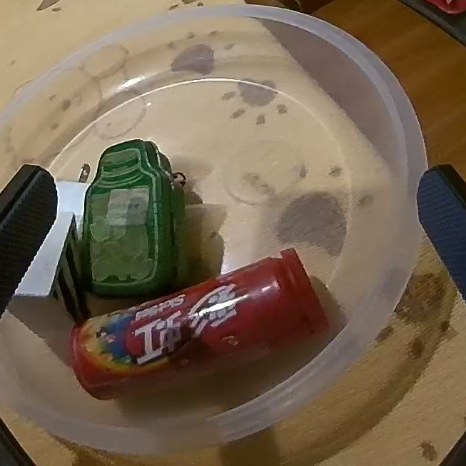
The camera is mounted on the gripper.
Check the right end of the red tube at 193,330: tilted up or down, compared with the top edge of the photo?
Up.
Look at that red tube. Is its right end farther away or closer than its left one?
Closer.
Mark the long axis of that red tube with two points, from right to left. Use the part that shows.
311,282 and 71,365
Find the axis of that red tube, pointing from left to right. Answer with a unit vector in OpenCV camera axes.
x=0.91, y=-0.41, z=-0.08
